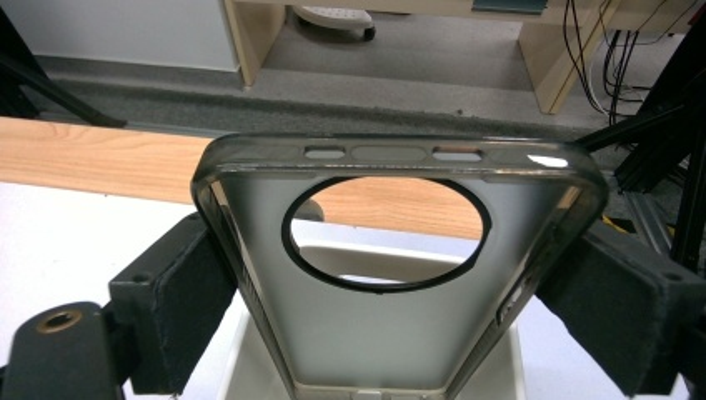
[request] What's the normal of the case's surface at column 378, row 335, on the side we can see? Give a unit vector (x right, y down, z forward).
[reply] x=-0.04, y=0.70, z=-0.72
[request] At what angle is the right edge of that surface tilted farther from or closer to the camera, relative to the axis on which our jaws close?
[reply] 2 deg closer
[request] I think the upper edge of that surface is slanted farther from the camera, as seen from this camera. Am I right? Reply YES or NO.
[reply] NO
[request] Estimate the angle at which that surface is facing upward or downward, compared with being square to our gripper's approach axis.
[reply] 26 deg down
